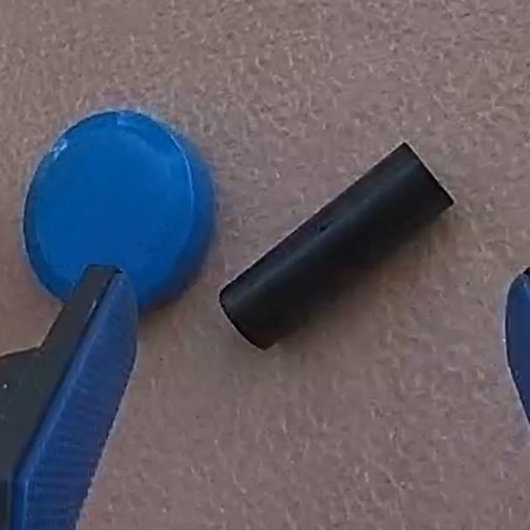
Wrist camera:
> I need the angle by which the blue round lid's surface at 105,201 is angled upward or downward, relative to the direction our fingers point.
38 degrees upward
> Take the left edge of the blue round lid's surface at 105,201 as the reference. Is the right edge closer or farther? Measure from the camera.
closer
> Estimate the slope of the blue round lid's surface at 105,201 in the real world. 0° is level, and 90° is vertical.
1 degree
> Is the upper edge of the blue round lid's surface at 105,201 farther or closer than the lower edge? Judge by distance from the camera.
farther
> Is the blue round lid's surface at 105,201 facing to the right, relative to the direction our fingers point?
nope
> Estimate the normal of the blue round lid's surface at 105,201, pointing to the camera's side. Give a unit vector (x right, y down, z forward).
(-0.37, -0.16, -0.91)
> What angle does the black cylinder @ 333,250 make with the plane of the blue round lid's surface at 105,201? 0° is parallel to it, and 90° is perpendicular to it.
1 degree
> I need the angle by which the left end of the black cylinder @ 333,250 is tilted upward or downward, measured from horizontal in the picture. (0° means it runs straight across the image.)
37 degrees downward
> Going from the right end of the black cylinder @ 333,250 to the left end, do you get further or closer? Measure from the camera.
further
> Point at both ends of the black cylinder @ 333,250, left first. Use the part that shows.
232,325 and 433,173
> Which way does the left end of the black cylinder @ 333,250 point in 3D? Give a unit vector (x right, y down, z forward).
(-0.77, 0.59, 0.24)
